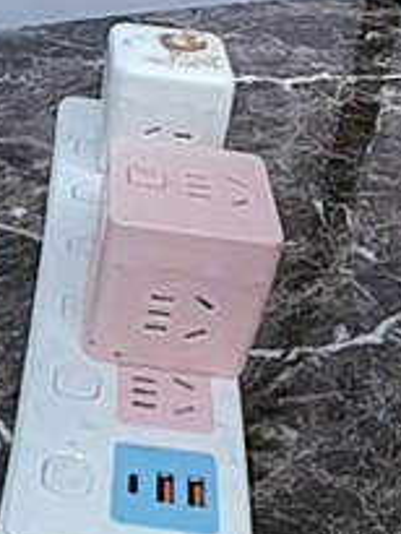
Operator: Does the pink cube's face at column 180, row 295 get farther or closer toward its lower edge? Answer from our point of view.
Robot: farther
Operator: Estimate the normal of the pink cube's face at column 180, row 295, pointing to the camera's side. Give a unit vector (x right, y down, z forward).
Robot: [0.06, 0.58, -0.81]
